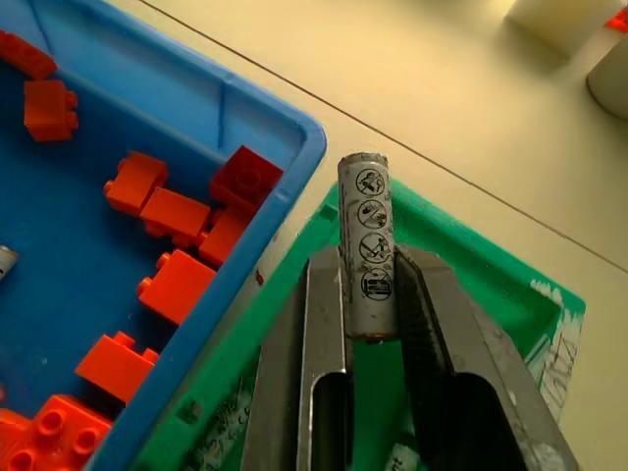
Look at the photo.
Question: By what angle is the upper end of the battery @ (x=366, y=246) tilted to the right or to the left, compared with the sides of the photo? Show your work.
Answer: Ends: upper (x=364, y=152); lower (x=368, y=341)
Result: to the left by 1 degree

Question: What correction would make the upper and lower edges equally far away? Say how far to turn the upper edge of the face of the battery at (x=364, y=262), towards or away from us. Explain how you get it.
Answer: Normal (right, down, forward): [-0.13, -0.45, -0.88]
Result: turn it towards us by 23 degrees

